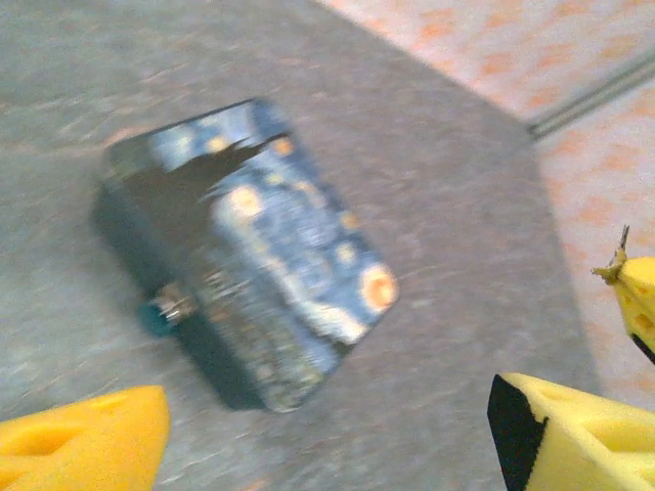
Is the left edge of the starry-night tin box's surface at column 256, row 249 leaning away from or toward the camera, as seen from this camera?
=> Toward the camera
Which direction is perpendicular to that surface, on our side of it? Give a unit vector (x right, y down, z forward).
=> [0.56, -0.33, -0.76]
